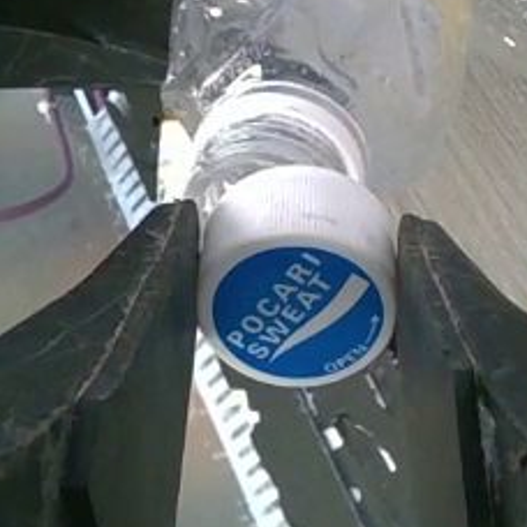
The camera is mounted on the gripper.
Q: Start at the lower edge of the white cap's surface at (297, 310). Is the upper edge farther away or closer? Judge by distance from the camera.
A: Closer.
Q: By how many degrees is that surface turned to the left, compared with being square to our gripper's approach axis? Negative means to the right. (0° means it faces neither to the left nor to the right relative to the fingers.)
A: -1
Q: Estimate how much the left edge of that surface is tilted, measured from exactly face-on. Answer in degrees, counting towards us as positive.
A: 0
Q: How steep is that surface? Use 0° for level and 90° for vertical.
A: 50 degrees.
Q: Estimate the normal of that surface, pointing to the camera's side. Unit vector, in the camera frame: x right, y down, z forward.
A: [-0.03, 0.52, -0.85]
